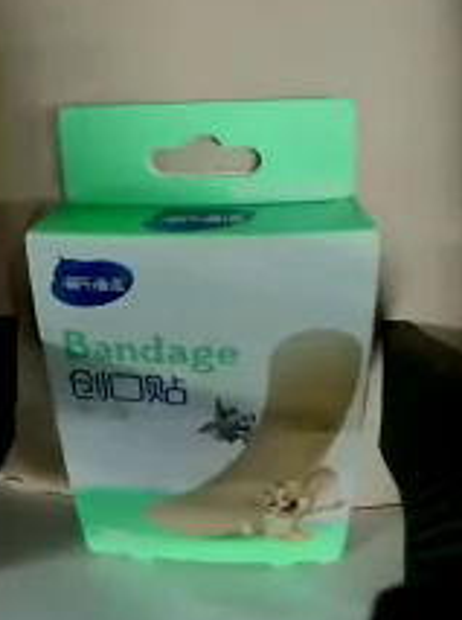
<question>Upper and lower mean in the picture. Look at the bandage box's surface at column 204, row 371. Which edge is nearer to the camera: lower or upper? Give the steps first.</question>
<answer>Normal (right, down, forward): (0.02, 0.50, -0.86)
Result: Upper</answer>
